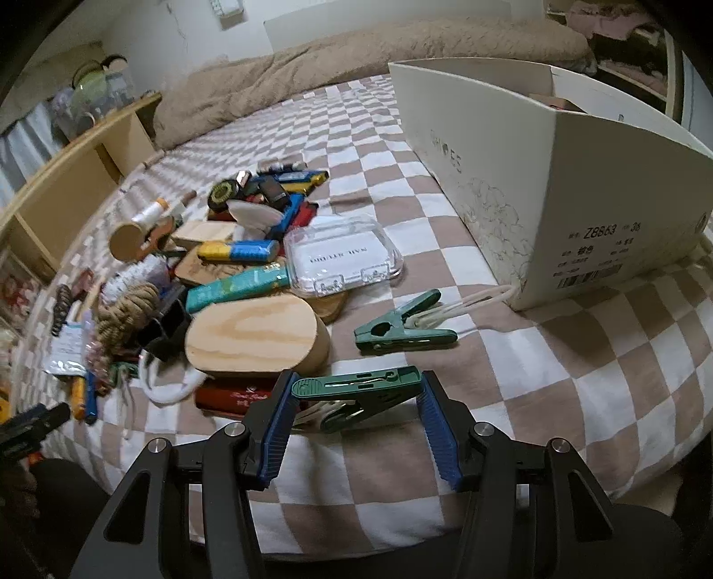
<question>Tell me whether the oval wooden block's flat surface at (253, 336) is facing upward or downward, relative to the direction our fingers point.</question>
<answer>up</answer>
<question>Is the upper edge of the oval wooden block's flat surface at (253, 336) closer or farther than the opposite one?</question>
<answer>farther</answer>
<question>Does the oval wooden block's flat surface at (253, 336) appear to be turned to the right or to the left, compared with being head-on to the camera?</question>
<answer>left</answer>
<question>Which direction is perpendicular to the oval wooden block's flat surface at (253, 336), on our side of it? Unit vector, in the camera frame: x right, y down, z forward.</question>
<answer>[-0.19, -0.49, -0.85]</answer>
